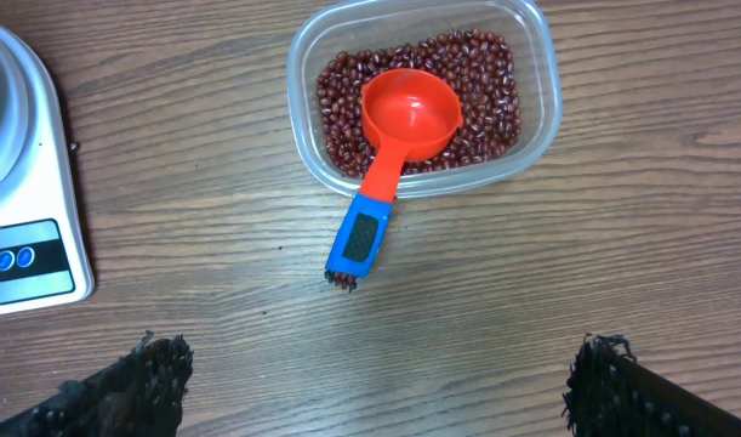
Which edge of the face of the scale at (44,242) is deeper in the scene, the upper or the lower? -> the lower edge
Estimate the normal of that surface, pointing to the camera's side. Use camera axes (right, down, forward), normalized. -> (0.00, 0.11, -0.99)
